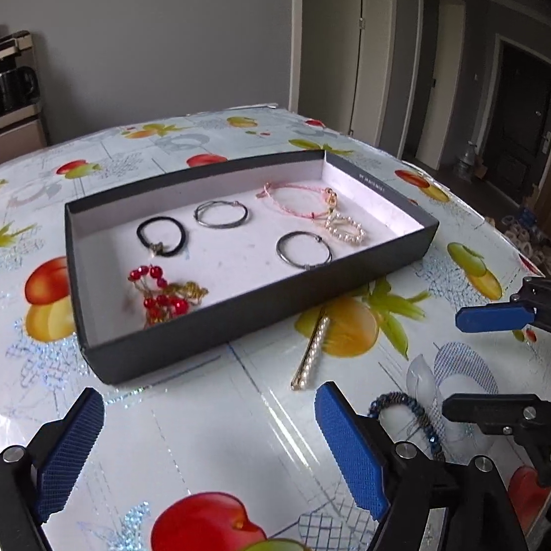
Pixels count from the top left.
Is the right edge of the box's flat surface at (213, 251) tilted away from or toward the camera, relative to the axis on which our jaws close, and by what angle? Toward by 3 degrees.
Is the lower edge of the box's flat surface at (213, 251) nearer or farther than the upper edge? Nearer.
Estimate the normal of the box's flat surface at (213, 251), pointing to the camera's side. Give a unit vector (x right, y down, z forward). x=0.12, y=-0.73, z=-0.68
